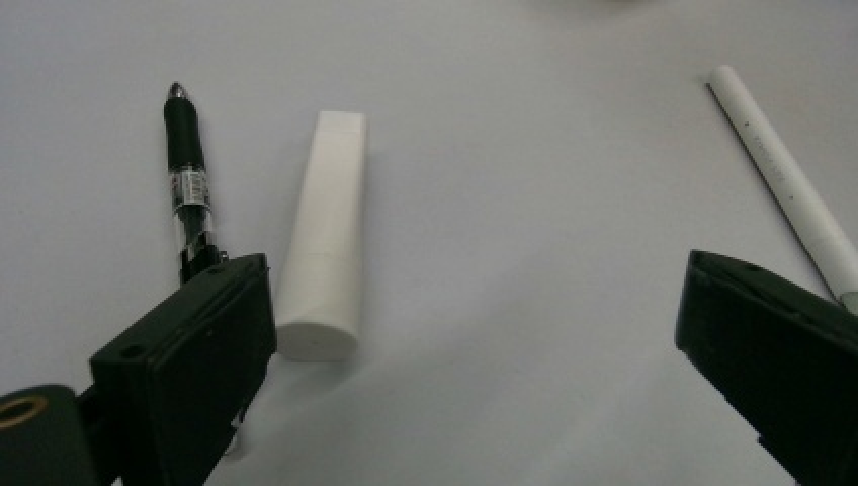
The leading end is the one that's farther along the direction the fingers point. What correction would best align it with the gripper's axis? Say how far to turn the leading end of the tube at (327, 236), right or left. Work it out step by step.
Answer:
Ends: upper (341, 110); lower (313, 362)
Axis, lower to upper (right, down, forward): x=-0.05, y=-0.80, z=0.60
Fingers: x=0.00, y=-0.30, z=0.95
Result: turn it right by 4 degrees
